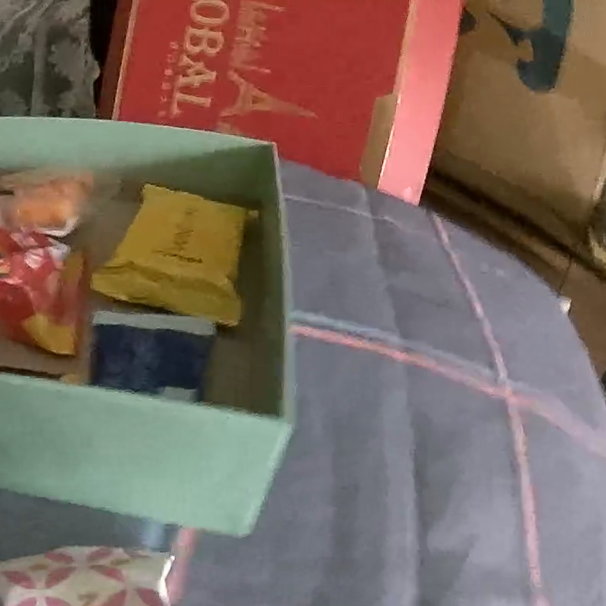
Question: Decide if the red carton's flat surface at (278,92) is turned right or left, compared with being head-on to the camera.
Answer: left

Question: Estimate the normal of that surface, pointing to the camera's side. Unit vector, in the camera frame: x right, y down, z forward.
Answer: [-0.14, 0.18, -0.97]

